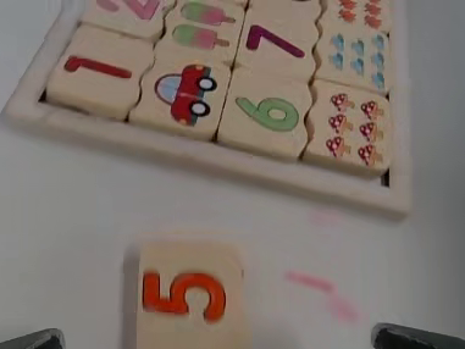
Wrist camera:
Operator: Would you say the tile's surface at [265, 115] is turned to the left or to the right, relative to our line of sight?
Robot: Right
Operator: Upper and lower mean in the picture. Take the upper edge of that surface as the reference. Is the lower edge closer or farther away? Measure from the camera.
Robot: Closer
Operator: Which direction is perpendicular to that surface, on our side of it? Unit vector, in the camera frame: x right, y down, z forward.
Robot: [0.23, -0.63, -0.74]
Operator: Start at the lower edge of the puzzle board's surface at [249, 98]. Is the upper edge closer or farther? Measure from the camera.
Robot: Farther
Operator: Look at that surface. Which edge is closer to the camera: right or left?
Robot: Left
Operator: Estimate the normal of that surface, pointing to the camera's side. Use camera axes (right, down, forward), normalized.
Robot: [0.23, -0.63, -0.74]
